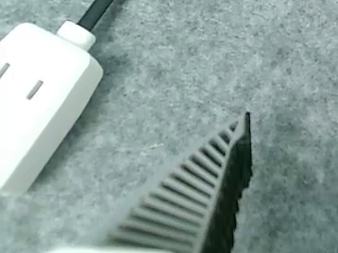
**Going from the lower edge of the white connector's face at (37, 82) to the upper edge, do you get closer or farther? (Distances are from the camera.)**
farther

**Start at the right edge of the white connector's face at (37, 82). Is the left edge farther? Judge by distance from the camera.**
yes

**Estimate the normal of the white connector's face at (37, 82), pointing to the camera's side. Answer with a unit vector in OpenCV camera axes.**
(-0.10, -0.18, -0.98)

